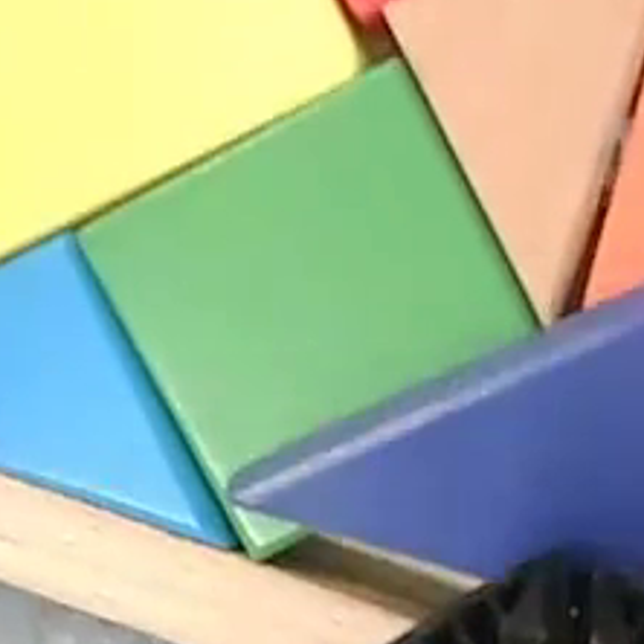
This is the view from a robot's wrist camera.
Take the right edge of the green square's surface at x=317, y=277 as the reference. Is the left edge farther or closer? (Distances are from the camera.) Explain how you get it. Normal (right, down, forward): x=-0.32, y=-0.02, z=-0.95
Result: Farther
